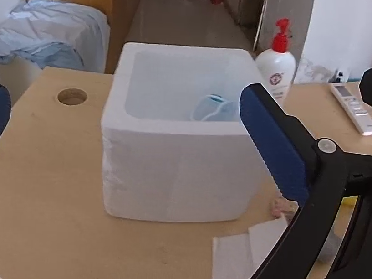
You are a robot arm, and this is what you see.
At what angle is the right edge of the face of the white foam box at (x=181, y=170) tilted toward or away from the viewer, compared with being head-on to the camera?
away by 3 degrees

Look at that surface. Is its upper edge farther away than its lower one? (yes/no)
no

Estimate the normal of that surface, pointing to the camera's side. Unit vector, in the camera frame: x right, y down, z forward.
[0.05, 0.70, -0.72]

